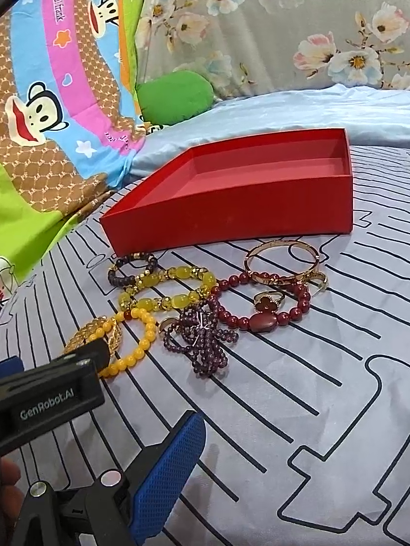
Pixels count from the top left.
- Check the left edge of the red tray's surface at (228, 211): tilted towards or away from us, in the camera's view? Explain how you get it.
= Normal (right, down, forward): [-0.29, 0.64, -0.71]
Result: Away.
